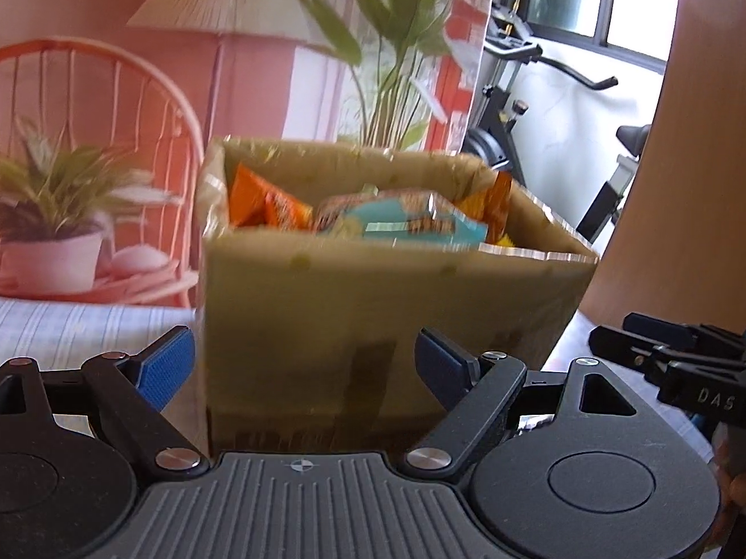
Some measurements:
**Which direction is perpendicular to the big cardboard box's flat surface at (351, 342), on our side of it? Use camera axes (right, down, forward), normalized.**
[0.28, 0.55, -0.79]

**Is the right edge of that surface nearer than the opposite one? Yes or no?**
no

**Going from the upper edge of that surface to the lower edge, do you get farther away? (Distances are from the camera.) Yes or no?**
yes

